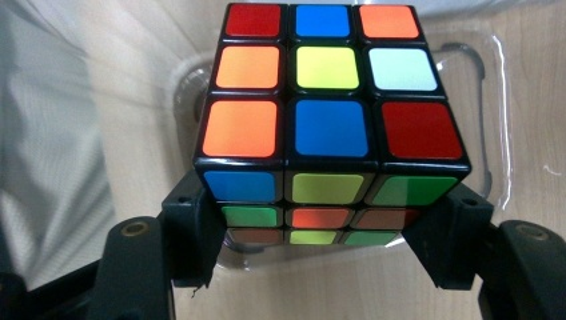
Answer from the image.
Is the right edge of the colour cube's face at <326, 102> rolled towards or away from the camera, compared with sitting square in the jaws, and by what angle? 1 deg towards
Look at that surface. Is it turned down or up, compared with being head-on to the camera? up
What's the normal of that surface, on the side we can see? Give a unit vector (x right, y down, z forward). x=-0.01, y=-0.44, z=-0.90
